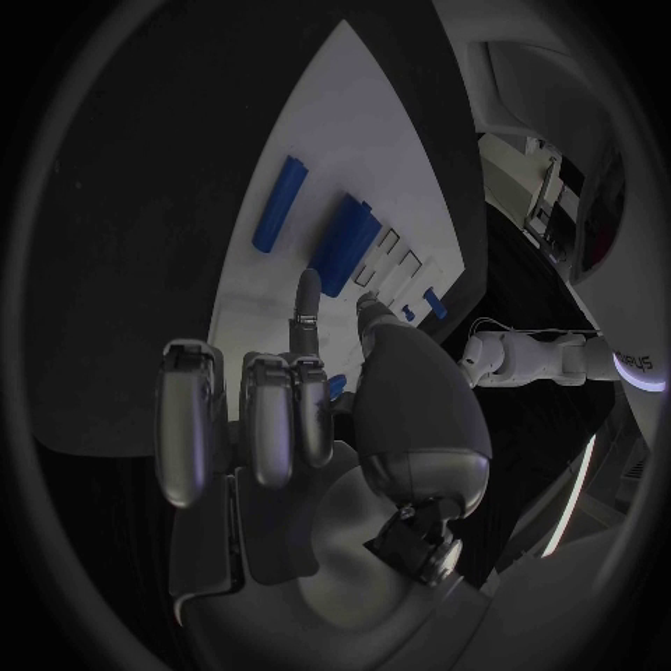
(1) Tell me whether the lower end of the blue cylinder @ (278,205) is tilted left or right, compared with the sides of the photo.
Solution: left
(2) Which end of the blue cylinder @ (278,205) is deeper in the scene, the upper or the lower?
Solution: lower
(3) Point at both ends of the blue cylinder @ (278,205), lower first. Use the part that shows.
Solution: (260,250) and (298,160)
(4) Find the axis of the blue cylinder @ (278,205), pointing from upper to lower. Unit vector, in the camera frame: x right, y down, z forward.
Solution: (-0.55, 0.69, 0.47)
